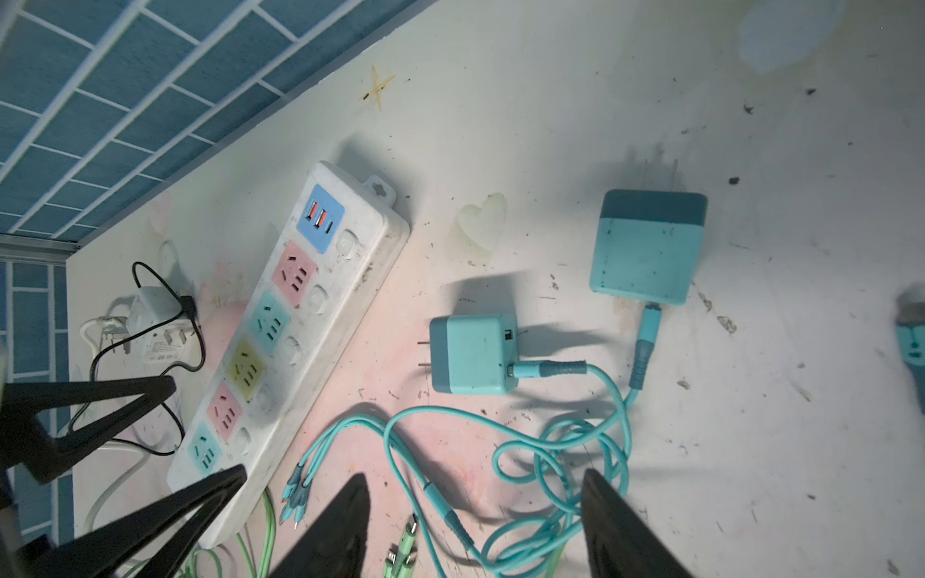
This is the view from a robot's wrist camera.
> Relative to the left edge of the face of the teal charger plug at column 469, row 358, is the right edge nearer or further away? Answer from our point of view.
Nearer
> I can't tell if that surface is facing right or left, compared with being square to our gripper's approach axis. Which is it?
Left
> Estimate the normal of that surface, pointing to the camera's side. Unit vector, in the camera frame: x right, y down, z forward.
x=-0.47, y=-0.06, z=-0.88
